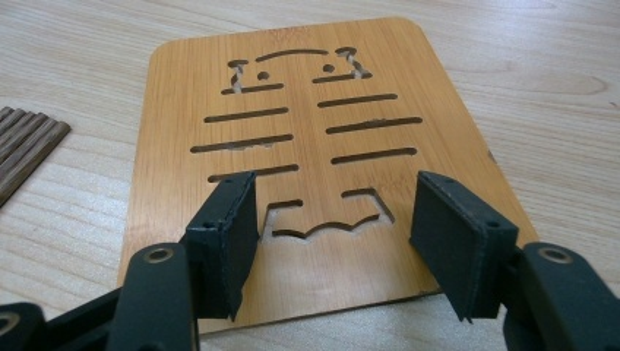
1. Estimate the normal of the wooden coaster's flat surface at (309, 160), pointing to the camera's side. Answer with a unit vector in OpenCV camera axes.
x=0.00, y=-0.51, z=-0.86
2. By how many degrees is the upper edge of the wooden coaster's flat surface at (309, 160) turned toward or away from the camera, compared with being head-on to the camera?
away by 33°
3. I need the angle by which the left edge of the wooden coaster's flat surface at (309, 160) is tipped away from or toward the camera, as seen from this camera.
0°
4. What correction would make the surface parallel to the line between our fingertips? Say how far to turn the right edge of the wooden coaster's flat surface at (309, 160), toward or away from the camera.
turn it away from the camera by 1°
